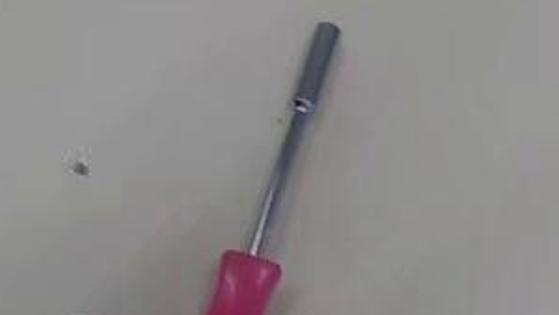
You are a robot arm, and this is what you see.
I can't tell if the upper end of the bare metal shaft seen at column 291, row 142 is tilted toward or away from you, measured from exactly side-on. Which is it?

away

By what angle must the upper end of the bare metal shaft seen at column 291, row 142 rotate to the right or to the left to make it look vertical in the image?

turn it 18 deg left

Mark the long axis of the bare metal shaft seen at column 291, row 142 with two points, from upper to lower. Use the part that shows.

column 329, row 23 and column 255, row 255

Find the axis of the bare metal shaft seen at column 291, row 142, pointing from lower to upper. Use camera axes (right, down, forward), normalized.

(0.29, -0.86, 0.41)

